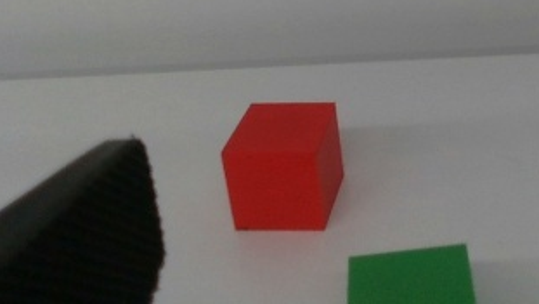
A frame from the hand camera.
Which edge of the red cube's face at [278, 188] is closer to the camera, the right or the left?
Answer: Right
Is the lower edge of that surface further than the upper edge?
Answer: Yes
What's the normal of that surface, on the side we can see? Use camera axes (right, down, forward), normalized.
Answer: x=-0.27, y=0.56, z=-0.78
